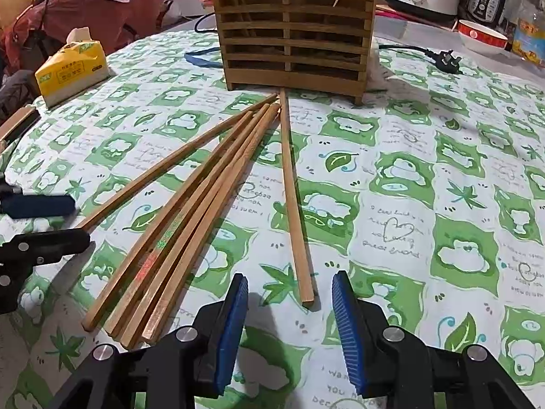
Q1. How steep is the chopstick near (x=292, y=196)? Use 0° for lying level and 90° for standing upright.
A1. 0 degrees

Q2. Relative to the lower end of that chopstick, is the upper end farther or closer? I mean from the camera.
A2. farther

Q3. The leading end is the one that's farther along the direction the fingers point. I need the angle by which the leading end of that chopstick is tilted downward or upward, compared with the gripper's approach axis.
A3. up by 35 degrees

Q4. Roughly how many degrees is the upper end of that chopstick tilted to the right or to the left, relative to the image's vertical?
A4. left by 6 degrees

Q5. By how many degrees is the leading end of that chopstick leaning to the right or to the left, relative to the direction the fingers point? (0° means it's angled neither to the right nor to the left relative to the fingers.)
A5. left by 6 degrees

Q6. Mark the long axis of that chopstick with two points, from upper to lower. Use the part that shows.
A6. (x=280, y=88) and (x=304, y=305)

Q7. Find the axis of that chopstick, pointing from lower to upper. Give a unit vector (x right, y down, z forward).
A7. x=-0.04, y=-0.75, z=0.66

